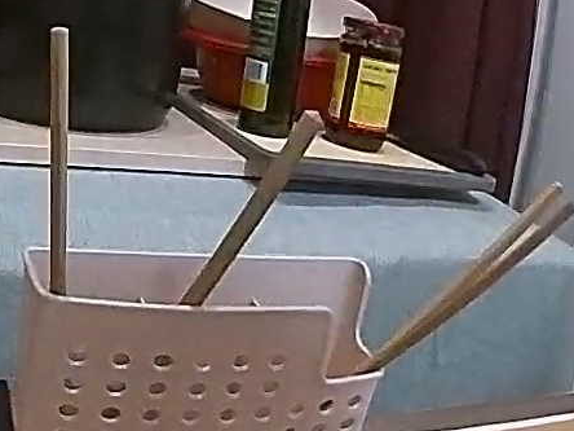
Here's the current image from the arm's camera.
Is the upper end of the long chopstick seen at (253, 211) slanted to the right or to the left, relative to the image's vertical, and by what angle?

34 degrees right.

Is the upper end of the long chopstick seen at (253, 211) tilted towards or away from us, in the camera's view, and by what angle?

20 degrees towards.

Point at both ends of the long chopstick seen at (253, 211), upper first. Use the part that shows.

(316, 113) and (187, 307)

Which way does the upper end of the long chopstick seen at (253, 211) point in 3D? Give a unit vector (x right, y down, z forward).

x=0.54, y=-0.77, z=-0.32

